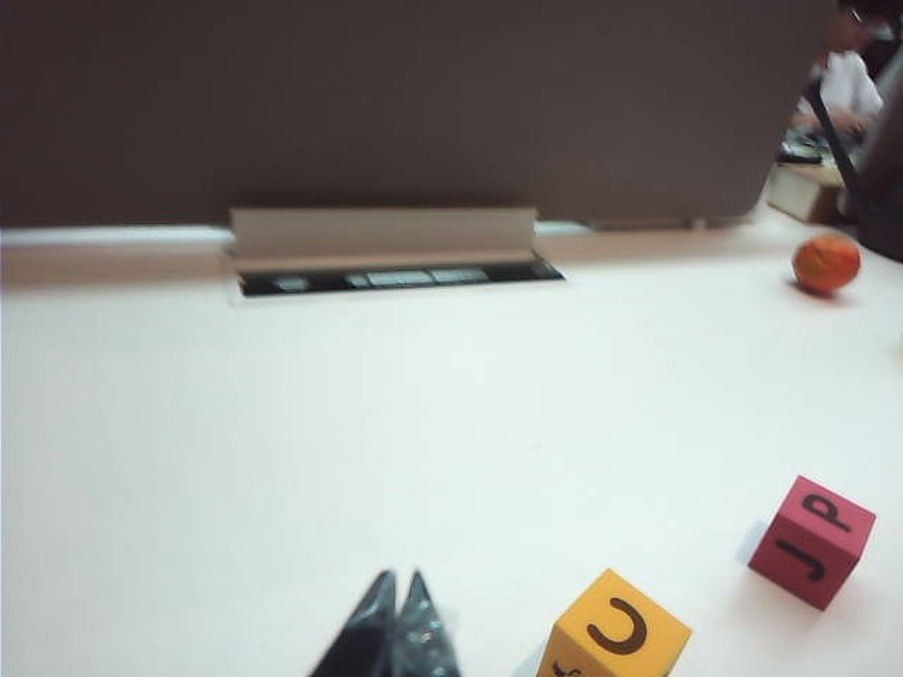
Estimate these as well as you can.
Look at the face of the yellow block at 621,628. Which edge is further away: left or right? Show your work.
Normal (right, down, forward): x=0.12, y=-0.86, z=-0.50
Result: The right edge
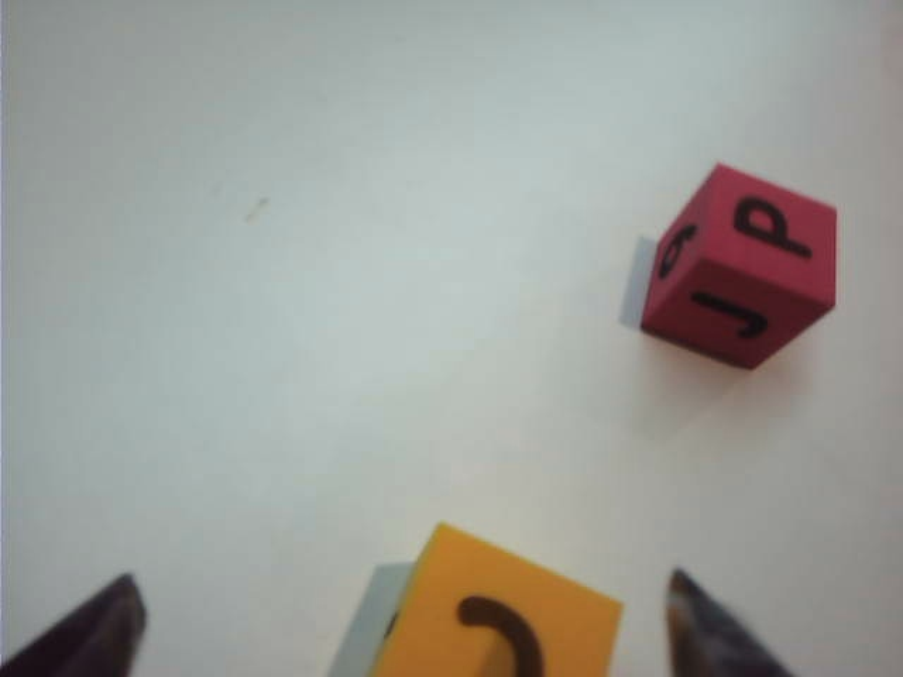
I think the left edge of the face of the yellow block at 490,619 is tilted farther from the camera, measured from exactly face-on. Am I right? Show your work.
Normal (right, down, forward): x=0.17, y=-0.51, z=-0.84
Result: No
